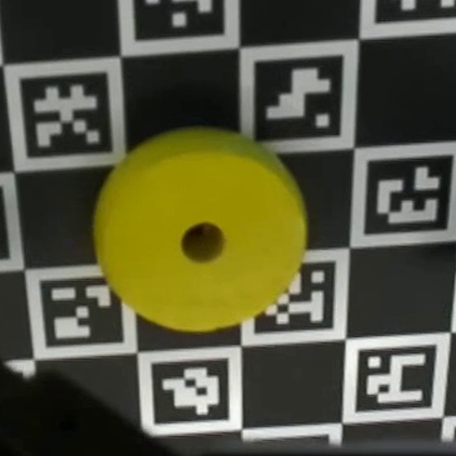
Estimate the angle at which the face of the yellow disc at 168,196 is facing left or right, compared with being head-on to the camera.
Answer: 5° right
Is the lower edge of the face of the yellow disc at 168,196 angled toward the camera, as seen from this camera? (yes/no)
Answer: No
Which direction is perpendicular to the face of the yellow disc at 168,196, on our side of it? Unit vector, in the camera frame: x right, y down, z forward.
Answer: x=0.14, y=0.46, z=-0.87
